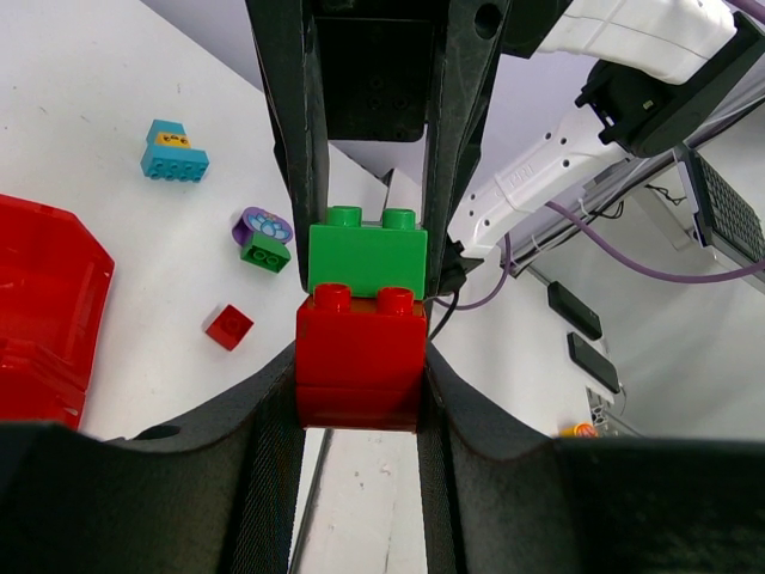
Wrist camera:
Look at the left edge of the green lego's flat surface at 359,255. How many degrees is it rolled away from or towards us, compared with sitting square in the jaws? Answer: 5° towards us
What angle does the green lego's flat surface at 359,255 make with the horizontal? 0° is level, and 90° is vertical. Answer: 53°
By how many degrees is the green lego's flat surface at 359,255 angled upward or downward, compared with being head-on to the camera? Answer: 2° downward
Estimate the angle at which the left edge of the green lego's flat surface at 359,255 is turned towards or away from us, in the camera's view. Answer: 2° towards us
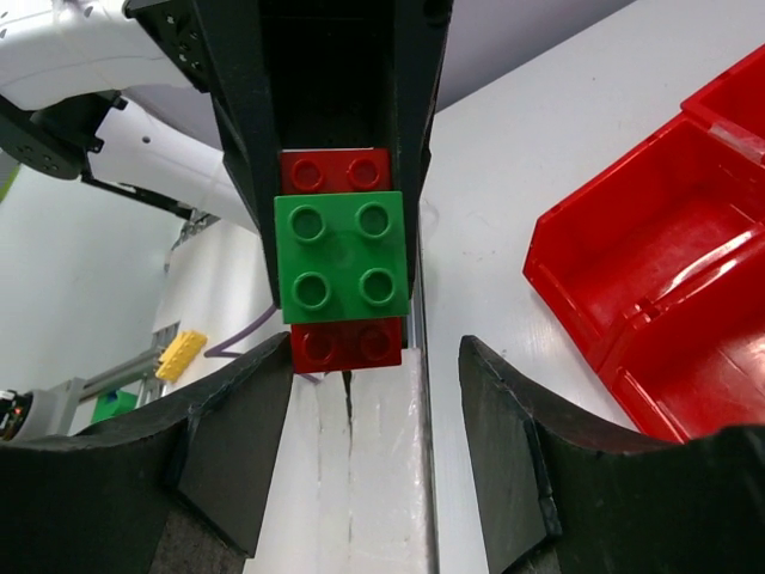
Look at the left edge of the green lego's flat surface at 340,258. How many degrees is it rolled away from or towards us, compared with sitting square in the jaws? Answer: 4° towards us
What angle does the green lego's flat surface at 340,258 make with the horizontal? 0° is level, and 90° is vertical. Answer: 49°
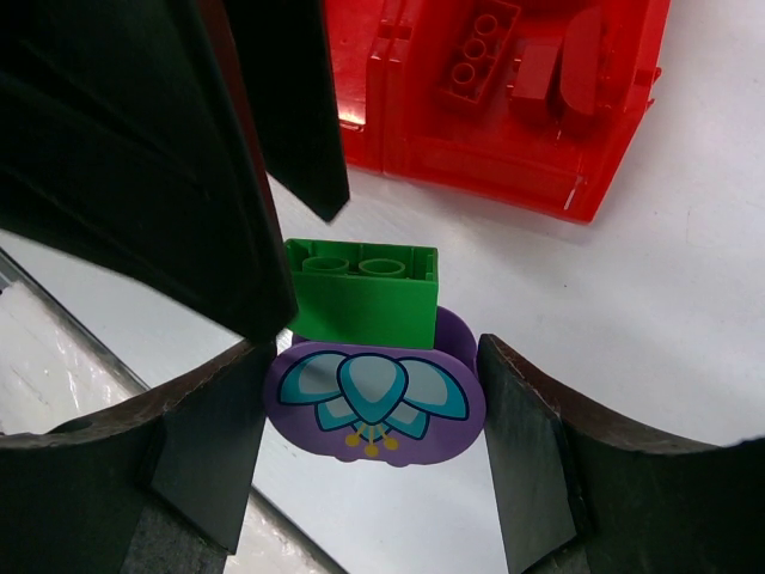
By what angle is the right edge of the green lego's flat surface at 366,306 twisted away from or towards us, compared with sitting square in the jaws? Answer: 6° towards us
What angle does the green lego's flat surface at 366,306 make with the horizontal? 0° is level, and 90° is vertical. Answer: 27°
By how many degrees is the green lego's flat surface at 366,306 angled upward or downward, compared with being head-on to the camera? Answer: 25° downward
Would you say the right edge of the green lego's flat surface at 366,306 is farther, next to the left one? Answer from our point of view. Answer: nope
